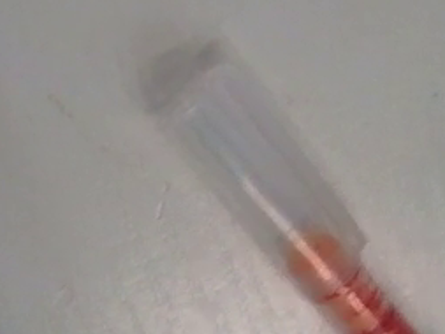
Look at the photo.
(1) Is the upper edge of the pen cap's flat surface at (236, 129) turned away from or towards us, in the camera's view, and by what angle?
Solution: Towards us by 10 deg
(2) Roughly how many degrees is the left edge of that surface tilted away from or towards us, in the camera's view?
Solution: Towards us by 16 deg
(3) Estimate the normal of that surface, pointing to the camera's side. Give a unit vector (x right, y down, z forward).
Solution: x=0.25, y=0.21, z=-0.94
